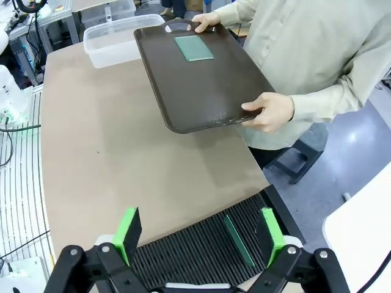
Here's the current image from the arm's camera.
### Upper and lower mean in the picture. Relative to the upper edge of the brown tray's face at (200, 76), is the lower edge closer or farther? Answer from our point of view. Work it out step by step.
Normal (right, down, forward): [0.13, -0.48, -0.87]
Result: closer

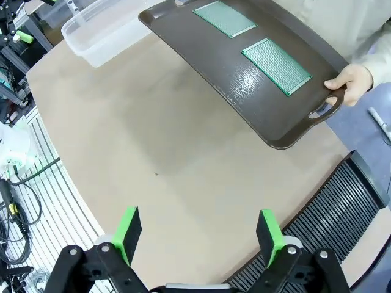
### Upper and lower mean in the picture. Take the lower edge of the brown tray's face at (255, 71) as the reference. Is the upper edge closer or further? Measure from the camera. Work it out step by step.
Normal (right, down, forward): [-0.01, -0.32, -0.95]
Result: further

